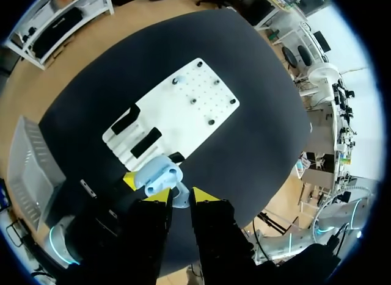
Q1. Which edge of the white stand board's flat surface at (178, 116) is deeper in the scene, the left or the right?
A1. Right.

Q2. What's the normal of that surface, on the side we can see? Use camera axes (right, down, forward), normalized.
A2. x=0.28, y=0.03, z=-0.96

